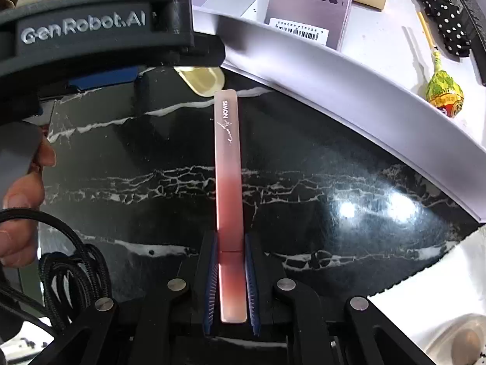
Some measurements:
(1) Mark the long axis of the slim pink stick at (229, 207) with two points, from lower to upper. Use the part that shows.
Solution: (233, 323) and (225, 90)
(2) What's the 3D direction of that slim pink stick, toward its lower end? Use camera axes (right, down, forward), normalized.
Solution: (0.04, 0.98, -0.19)
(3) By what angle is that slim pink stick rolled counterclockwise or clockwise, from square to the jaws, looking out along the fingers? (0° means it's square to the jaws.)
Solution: 2° CCW
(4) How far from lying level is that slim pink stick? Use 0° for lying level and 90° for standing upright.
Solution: 2°
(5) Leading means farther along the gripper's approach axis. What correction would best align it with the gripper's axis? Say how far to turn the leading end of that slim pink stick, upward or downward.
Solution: turn it 62° down
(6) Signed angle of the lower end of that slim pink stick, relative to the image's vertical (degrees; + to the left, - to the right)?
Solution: -2
